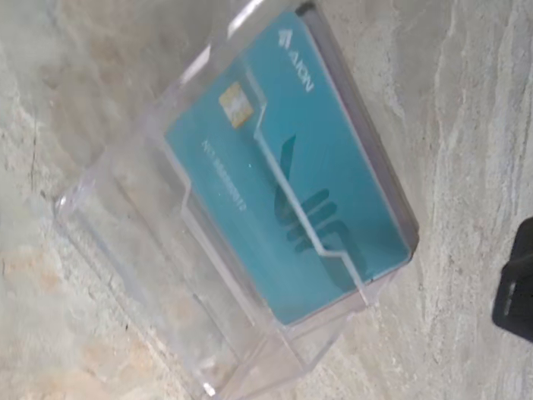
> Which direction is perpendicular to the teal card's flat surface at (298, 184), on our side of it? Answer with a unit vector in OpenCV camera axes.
x=-0.13, y=0.28, z=-0.95
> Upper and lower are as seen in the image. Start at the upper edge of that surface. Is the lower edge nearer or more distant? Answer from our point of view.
more distant
